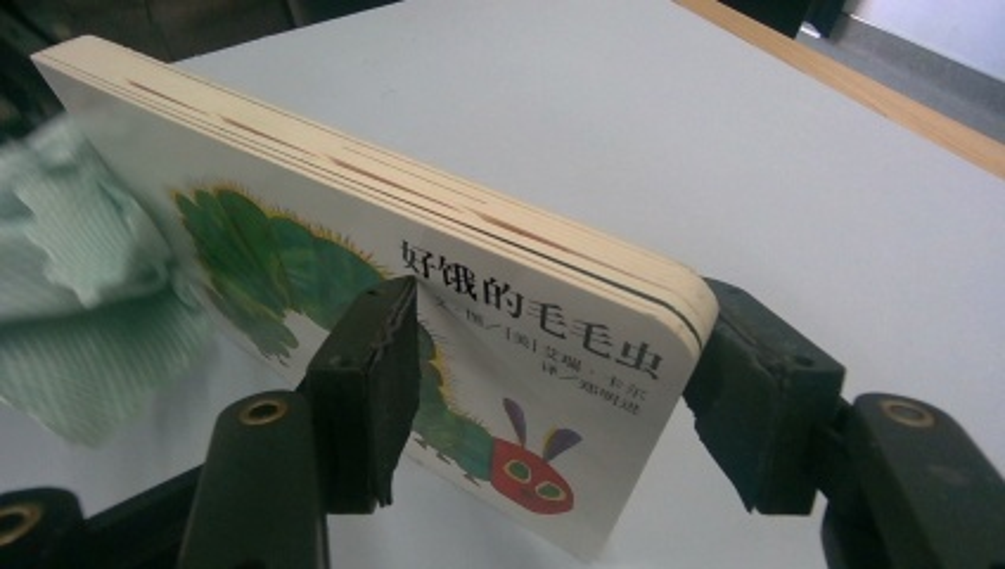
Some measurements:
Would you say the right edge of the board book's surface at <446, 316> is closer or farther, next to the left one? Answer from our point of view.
closer
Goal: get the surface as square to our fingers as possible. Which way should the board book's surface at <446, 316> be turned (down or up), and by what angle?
turn it up by 27°
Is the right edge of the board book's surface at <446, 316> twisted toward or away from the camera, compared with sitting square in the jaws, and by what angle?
toward by 30°
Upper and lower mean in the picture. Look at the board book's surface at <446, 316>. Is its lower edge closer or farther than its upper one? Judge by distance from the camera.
farther
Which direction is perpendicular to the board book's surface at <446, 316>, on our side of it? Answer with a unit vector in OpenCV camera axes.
x=-0.50, y=0.61, z=-0.62
